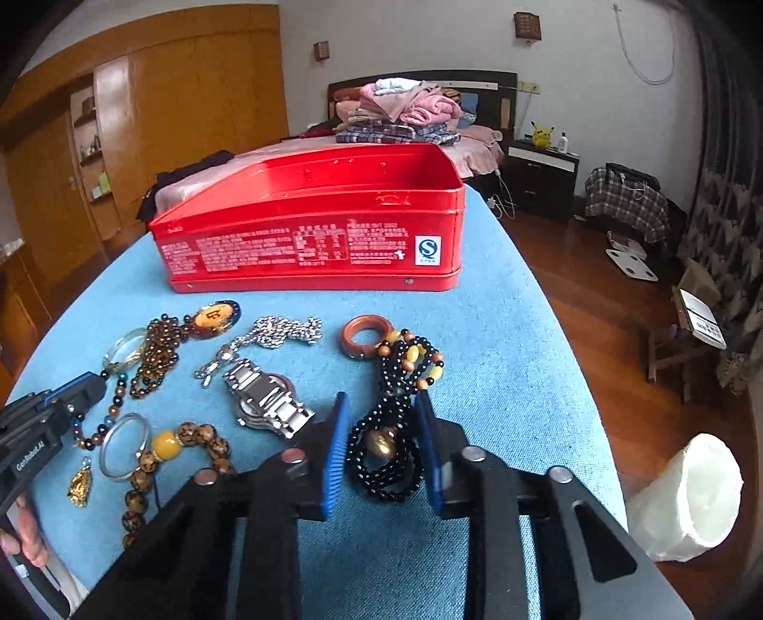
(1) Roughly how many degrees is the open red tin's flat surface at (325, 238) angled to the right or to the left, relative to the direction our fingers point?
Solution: 7° to the left
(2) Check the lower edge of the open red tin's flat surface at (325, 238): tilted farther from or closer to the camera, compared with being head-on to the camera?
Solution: Farther from the camera
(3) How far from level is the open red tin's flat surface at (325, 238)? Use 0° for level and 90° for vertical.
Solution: 90°
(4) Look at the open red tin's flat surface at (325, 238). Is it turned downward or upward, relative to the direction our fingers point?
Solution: Downward
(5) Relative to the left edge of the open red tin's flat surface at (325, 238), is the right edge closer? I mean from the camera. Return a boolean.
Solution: True
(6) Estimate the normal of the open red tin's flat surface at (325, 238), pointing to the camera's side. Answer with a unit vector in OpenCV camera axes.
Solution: x=-0.10, y=0.62, z=-0.78
